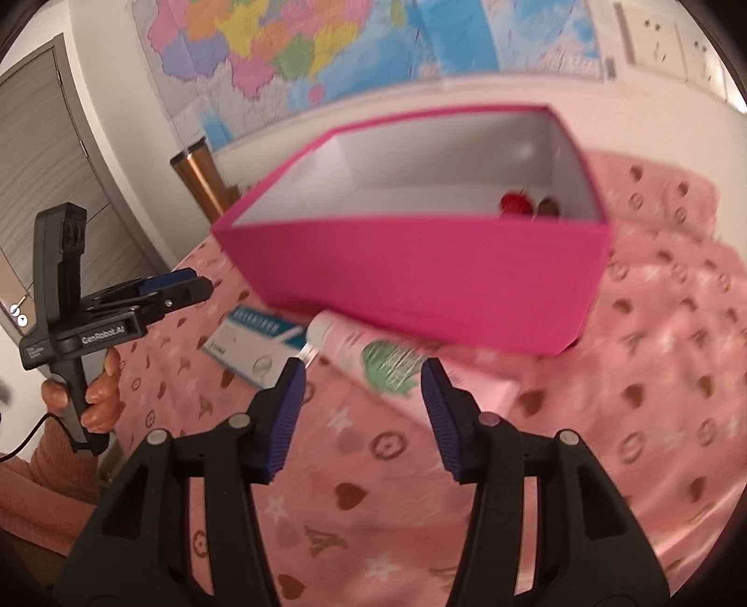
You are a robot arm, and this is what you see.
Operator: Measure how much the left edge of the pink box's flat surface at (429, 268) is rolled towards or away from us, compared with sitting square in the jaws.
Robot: 25 degrees away.
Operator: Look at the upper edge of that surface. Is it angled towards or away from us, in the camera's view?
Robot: Towards.
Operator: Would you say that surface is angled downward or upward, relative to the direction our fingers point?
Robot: Down.
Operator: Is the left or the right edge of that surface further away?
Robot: Left.
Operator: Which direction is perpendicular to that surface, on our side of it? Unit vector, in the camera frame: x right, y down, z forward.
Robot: [-0.40, 0.75, -0.52]
